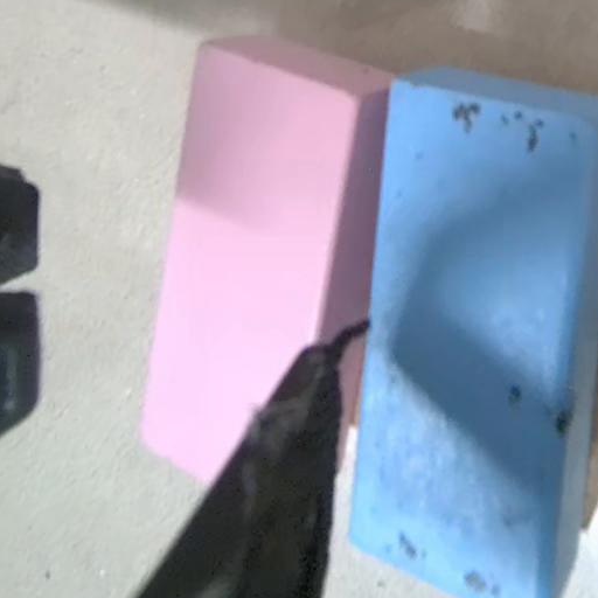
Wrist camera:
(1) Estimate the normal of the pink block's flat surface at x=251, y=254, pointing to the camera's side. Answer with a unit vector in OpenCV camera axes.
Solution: (-0.58, 0.33, -0.74)
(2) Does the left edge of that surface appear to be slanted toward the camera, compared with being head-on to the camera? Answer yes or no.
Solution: no
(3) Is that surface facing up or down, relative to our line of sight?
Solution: down
